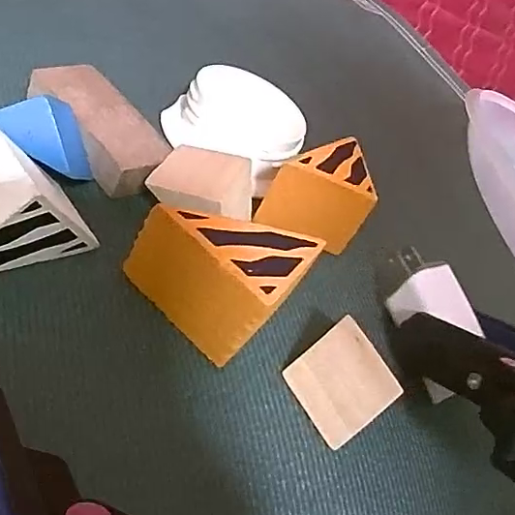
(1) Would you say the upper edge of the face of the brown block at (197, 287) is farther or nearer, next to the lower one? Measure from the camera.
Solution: Nearer.
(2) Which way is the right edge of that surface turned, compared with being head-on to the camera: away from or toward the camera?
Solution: Toward.
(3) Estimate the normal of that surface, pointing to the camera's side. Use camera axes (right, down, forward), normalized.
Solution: [-0.45, 0.38, -0.81]
